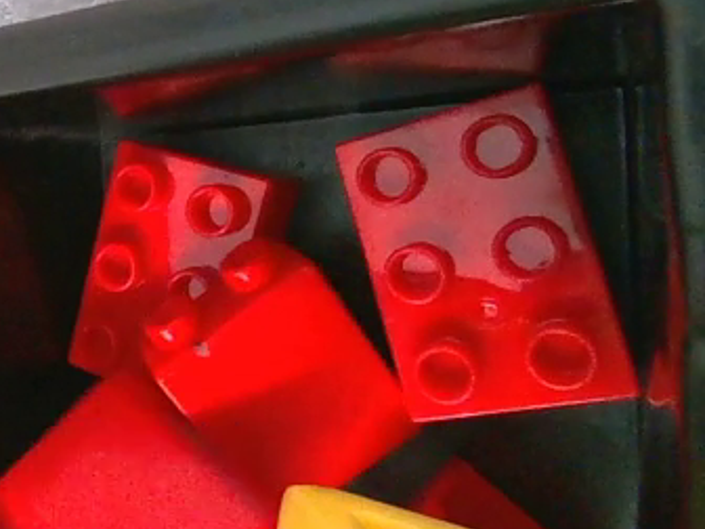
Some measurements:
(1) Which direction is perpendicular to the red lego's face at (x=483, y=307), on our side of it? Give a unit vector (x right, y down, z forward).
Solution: [-0.25, 0.08, -0.96]
